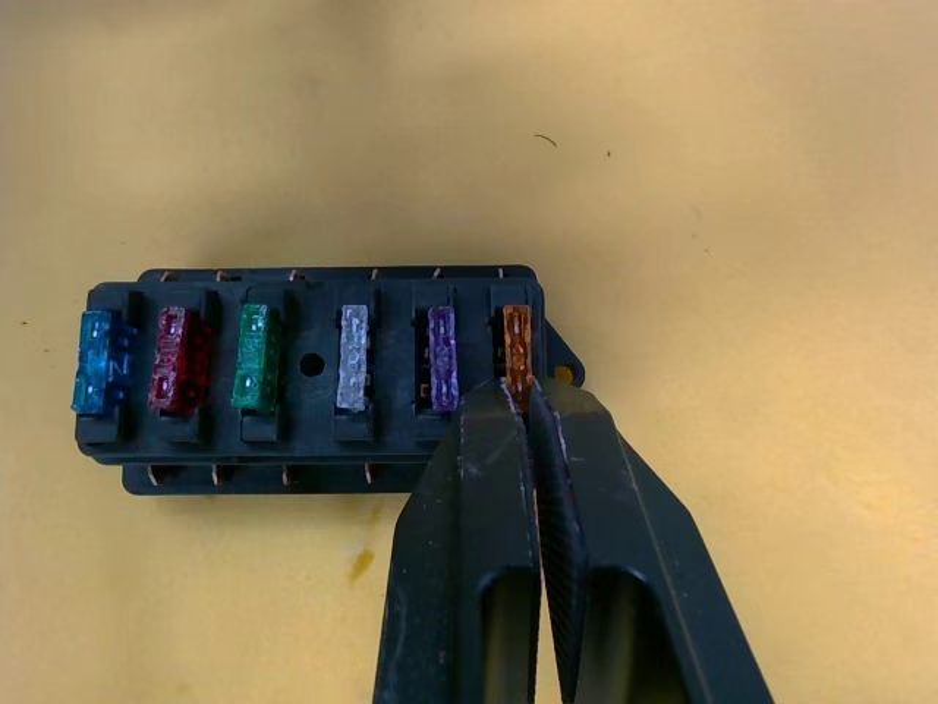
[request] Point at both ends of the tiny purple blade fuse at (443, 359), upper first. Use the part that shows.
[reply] (440, 307) and (445, 411)
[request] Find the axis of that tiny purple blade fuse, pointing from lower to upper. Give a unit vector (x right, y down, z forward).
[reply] [-0.06, -0.96, 0.29]
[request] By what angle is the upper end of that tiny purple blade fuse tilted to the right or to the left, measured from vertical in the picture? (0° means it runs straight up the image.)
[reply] 3° left.
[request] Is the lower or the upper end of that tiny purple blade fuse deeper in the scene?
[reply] Upper.
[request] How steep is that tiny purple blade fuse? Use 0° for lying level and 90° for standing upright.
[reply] 6°.
